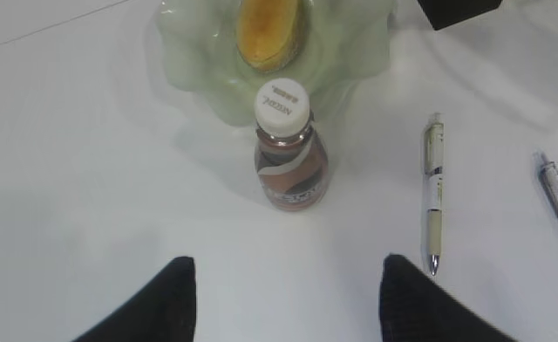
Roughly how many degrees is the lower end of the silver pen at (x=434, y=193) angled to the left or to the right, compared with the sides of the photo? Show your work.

Ends: lower (x=434, y=275); upper (x=434, y=113)
Result: 0 degrees.

